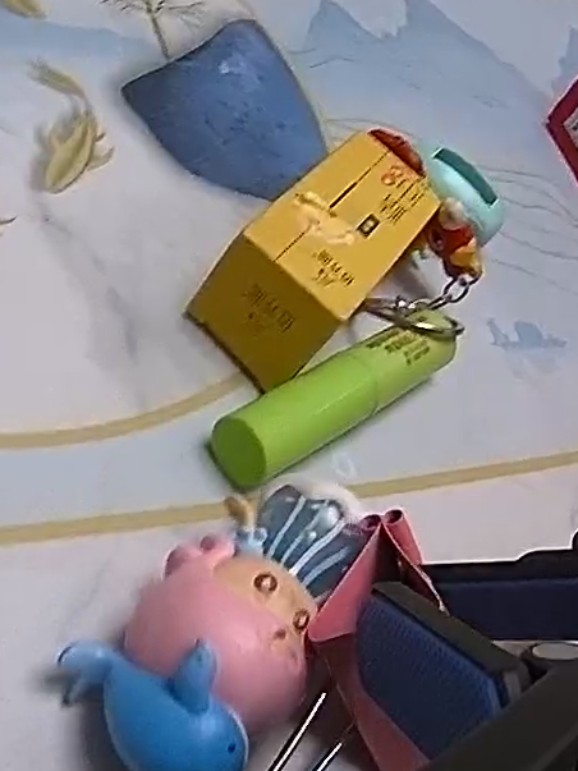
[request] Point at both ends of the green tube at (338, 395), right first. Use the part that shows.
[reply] (457, 323) and (217, 465)
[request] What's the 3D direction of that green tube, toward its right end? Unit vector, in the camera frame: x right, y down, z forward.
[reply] x=0.64, y=-0.35, z=0.68
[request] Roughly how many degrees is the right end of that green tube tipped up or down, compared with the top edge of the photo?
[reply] 31° up
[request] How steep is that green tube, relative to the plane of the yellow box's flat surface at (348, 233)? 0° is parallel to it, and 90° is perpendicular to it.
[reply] 2°
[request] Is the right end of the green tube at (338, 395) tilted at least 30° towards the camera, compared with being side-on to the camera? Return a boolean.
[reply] False
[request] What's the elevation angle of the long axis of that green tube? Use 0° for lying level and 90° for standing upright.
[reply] 1°
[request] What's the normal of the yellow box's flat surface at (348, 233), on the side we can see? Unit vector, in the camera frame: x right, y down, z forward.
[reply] x=0.51, y=-0.50, z=-0.70
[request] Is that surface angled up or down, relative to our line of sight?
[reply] Up
